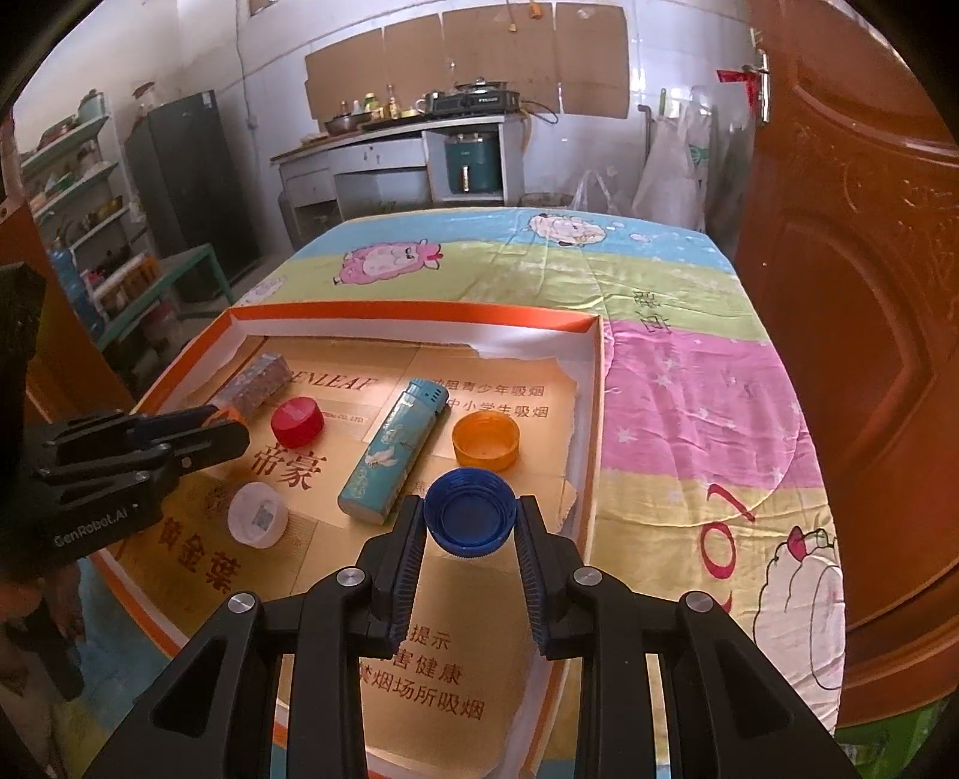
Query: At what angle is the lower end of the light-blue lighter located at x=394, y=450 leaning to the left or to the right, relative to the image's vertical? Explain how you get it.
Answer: Ends: lower x=359, y=521; upper x=430, y=380
Result: 27° left
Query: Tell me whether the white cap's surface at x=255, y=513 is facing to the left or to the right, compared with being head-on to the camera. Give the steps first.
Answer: Normal (right, down, forward): (-0.08, -0.54, -0.84)
Result: left
